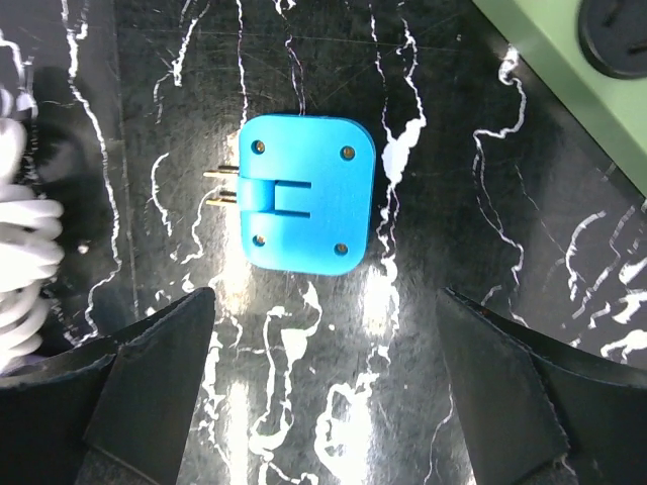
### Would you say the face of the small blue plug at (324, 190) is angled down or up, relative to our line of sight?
Down.

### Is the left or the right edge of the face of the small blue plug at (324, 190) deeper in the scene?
Left.

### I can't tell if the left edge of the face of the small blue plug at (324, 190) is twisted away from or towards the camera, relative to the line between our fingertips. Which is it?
Away.

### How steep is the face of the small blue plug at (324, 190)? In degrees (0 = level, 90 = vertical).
1 degree.

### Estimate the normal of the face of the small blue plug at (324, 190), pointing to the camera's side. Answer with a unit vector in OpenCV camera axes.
x=-0.17, y=0.32, z=-0.93

